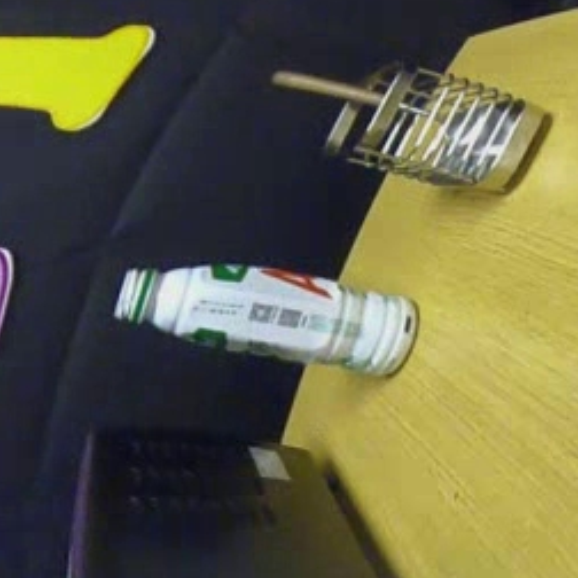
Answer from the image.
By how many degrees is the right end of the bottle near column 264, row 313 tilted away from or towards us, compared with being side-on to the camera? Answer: Away by 9 deg
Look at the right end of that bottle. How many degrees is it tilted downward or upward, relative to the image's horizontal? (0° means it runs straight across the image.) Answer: Down by 9 deg
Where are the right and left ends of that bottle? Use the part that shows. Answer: column 411, row 341 and column 117, row 294
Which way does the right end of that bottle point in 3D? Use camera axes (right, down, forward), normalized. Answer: x=0.95, y=0.25, z=0.17
